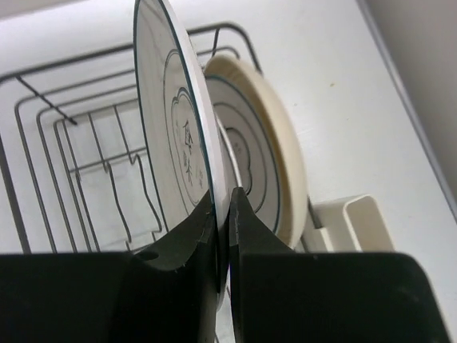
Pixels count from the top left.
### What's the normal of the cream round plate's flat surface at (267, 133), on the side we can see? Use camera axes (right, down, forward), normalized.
(-0.92, 0.30, -0.26)

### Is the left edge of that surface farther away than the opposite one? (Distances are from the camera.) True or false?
true

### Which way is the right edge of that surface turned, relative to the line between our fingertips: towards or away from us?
towards us

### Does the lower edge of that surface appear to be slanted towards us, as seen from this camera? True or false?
false

